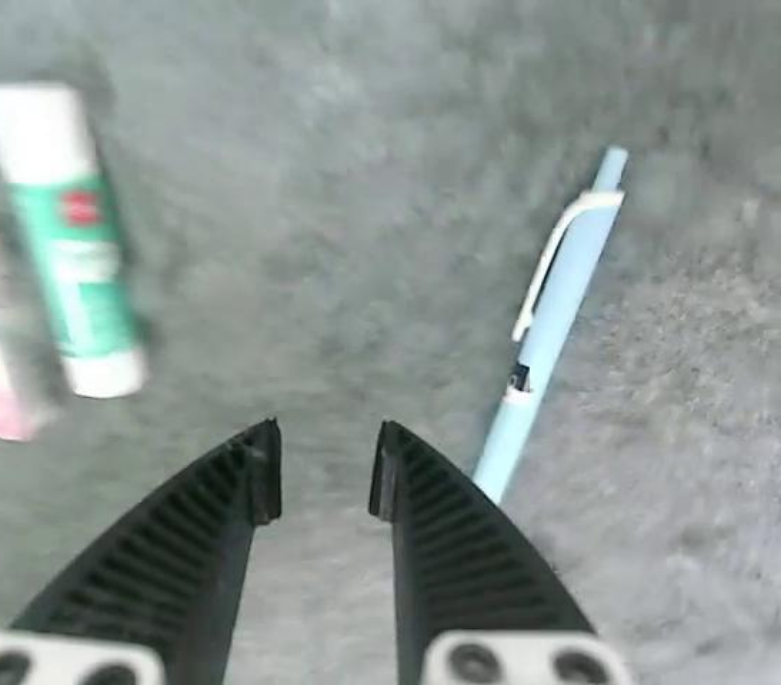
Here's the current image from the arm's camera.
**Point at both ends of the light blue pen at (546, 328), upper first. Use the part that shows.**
(612, 145) and (485, 499)

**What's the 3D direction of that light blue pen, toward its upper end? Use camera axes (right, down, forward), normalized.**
x=0.22, y=-0.89, z=-0.39

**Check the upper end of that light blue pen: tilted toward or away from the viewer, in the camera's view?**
Toward the viewer

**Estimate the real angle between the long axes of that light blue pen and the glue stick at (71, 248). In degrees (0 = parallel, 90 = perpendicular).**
18°

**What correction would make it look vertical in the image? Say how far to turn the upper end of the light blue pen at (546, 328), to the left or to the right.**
Turn it 20° to the left

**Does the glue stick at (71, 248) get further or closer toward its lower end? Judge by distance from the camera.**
Further

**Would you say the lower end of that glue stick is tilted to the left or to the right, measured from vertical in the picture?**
To the right

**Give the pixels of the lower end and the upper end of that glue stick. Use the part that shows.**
(114, 399) and (23, 80)

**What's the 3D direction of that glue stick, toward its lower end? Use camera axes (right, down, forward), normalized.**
x=0.09, y=0.92, z=0.38

